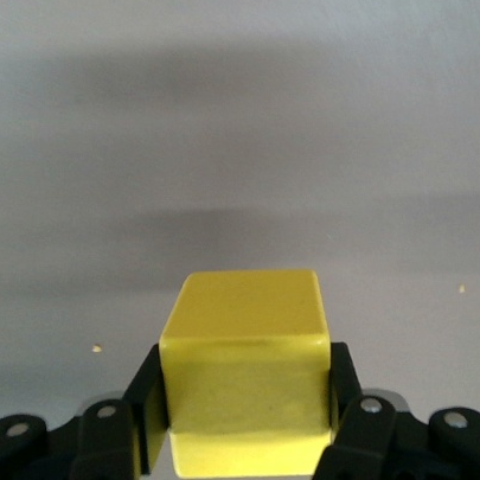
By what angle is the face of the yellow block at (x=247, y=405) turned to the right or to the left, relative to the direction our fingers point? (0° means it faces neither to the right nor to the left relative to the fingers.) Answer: 0°
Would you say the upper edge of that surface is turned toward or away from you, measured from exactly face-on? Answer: toward
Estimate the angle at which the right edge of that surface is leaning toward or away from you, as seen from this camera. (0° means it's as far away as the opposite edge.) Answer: 4° toward
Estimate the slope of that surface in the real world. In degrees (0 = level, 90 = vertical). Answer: 8°
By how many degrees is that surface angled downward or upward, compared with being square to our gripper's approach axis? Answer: 6° down
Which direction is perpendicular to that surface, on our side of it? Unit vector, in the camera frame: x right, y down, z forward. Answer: [-0.07, 0.30, -0.95]
